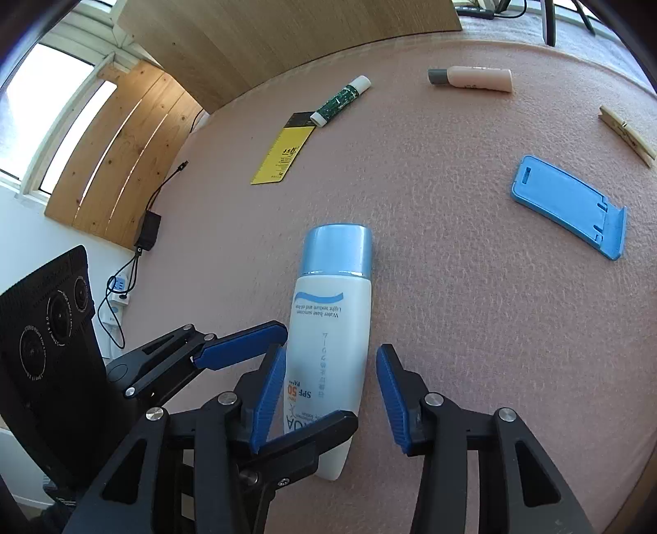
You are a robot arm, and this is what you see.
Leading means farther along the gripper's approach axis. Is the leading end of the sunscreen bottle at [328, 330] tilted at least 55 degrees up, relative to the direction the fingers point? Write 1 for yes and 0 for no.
1
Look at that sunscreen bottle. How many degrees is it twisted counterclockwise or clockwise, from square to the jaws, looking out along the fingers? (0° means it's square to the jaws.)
6 degrees clockwise
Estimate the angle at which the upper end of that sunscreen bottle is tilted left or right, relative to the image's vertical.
6 degrees right
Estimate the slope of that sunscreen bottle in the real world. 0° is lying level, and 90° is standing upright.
3 degrees
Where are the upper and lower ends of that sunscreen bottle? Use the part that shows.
[339, 222] and [317, 437]
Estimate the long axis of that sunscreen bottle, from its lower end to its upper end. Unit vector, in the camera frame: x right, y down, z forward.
(0.11, -0.97, 0.23)
